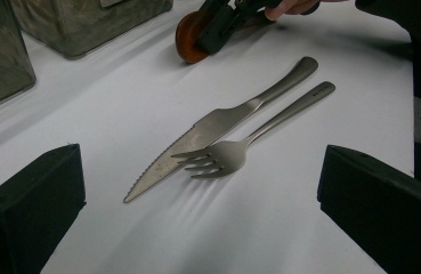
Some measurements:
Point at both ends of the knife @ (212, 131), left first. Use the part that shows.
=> (118, 192) and (316, 61)
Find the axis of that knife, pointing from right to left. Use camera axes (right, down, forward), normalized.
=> [-0.68, 0.46, -0.56]
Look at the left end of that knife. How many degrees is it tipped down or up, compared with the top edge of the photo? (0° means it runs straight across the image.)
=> 33 degrees down
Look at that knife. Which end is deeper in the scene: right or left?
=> Right
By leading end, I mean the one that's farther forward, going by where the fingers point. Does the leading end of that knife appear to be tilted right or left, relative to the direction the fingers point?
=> Right
